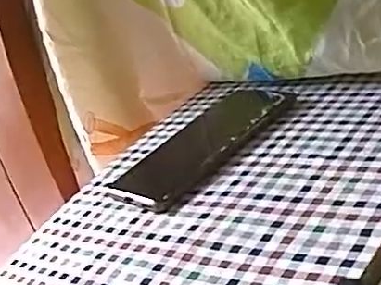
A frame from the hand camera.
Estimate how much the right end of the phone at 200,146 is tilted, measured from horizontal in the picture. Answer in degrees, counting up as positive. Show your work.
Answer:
Ends: right 283,84; left 120,211
Result: 38
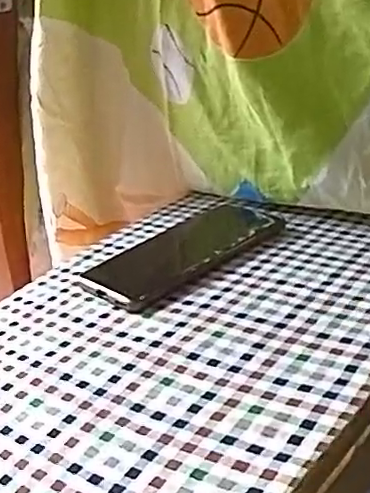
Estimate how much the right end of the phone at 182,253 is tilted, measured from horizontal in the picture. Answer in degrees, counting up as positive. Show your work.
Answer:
Ends: right 279,208; left 88,301
Result: 26
